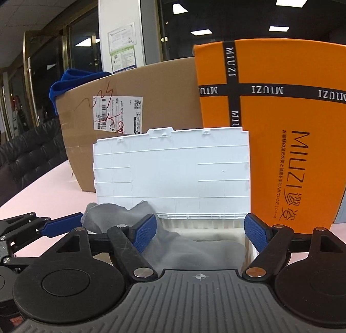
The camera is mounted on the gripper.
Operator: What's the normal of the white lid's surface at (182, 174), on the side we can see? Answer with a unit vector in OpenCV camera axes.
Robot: (-0.29, 0.03, -0.96)
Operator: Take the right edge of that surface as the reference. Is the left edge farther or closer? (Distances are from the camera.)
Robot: farther
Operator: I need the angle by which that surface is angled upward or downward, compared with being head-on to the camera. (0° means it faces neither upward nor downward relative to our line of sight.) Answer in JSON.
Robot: {"direction": "down", "degrees": 4}
